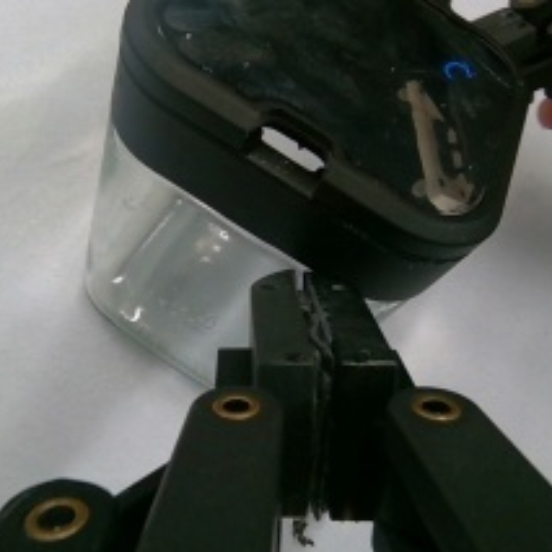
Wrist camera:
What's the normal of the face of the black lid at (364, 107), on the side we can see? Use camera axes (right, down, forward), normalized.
(0.36, -0.48, -0.80)
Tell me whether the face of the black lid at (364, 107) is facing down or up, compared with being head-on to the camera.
up
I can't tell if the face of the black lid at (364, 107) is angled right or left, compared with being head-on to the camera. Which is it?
right
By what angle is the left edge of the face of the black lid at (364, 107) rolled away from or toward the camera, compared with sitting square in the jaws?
toward by 19°
